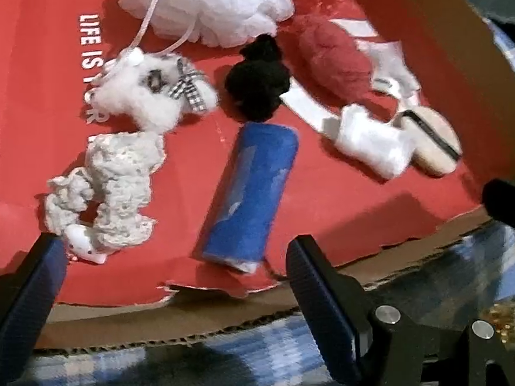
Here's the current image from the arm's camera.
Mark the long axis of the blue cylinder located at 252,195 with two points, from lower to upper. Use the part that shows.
230,267 and 271,122

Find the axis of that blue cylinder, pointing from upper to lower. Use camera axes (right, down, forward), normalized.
(-0.23, 0.85, -0.47)

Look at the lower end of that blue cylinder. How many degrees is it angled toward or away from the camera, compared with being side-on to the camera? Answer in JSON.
{"direction": "toward", "degrees": 29}

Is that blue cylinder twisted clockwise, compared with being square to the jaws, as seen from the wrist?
yes

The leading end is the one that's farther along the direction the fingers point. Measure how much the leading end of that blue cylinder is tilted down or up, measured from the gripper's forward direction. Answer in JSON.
{"direction": "up", "degrees": 42}

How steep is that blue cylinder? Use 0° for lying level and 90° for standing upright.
2°

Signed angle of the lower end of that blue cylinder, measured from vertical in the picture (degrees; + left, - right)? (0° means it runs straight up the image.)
16

